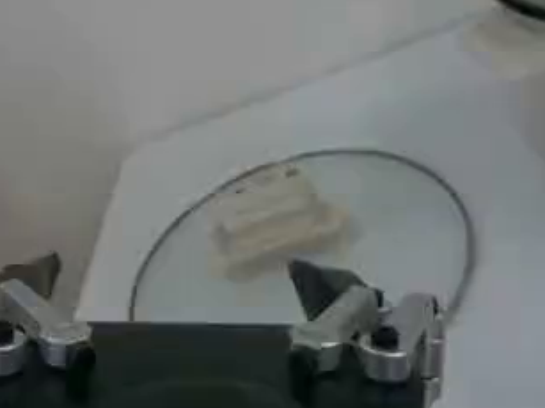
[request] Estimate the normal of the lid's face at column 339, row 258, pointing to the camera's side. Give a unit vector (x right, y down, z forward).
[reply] [-0.34, -0.73, -0.59]
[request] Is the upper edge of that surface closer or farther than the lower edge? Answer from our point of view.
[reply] Farther
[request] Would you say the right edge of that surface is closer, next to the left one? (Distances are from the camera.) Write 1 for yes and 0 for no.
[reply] 1
